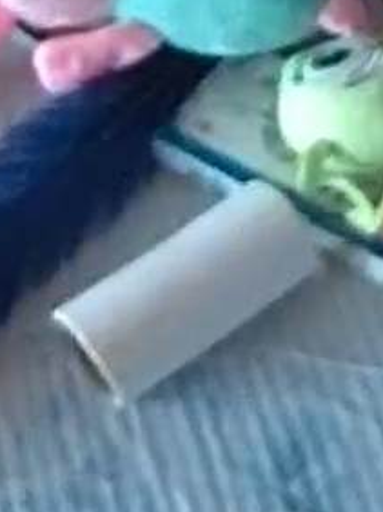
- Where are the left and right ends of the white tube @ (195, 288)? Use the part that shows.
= (86, 364) and (303, 208)
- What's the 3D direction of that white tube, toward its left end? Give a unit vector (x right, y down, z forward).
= [-0.78, 0.57, -0.27]
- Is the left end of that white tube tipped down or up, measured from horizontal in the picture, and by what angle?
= down by 36 degrees
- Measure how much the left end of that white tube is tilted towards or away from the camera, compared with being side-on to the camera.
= towards by 15 degrees
